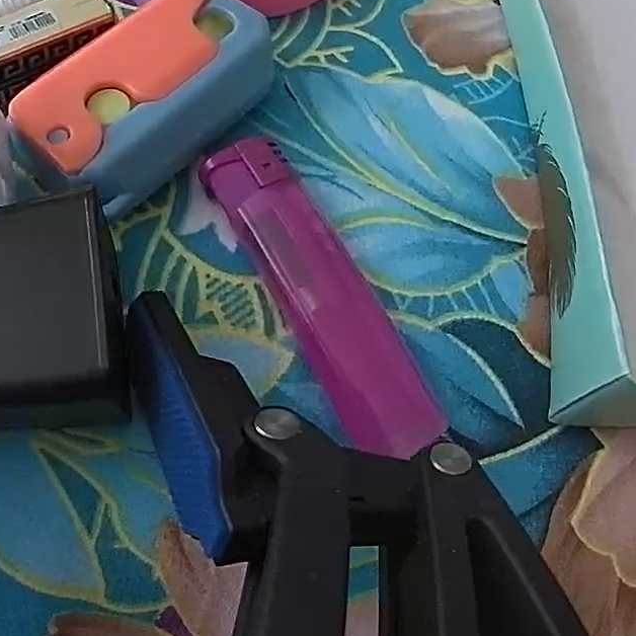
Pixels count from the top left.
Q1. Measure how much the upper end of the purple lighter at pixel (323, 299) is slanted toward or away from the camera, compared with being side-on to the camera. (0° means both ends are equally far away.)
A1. 10 degrees away from the camera

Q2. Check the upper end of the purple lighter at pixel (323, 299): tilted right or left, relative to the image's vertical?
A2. left

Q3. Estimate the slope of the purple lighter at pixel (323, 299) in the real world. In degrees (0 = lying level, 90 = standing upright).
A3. 1 degree

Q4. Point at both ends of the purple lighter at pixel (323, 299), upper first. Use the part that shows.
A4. (223, 145) and (410, 457)

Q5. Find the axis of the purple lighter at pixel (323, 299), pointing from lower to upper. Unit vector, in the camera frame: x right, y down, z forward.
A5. [-0.53, -0.84, 0.14]

